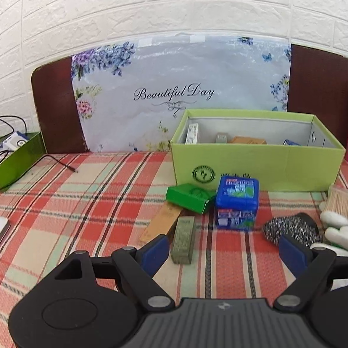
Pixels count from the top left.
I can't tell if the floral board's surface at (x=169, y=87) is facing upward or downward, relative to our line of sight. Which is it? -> Downward.
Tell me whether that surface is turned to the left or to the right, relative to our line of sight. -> To the left.
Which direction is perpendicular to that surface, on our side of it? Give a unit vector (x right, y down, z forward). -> (-0.17, 0.54, -0.82)
